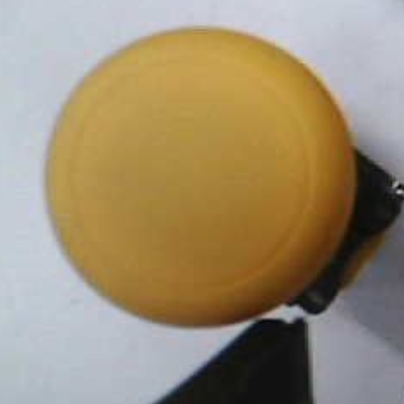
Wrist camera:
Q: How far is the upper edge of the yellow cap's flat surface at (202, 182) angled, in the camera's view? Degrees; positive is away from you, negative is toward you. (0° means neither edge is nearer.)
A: 4
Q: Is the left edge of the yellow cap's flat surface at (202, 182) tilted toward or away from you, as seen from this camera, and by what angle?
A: Away from me by 16°.
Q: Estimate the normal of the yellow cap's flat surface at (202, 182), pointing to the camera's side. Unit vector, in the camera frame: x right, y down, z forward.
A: x=-0.28, y=-0.04, z=-0.96
